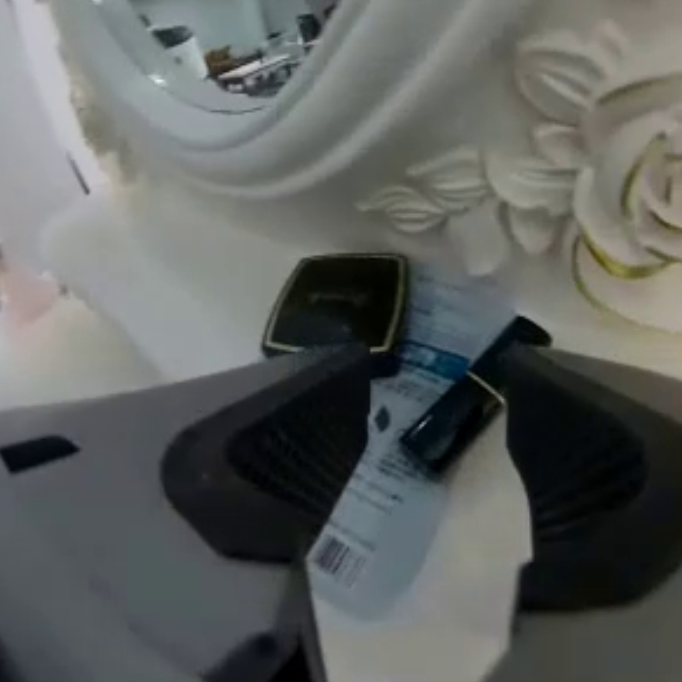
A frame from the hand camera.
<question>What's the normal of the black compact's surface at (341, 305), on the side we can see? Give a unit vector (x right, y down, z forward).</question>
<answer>(-0.27, -0.53, -0.80)</answer>
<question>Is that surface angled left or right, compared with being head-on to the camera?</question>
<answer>Left.</answer>
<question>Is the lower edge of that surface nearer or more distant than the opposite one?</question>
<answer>Nearer.</answer>
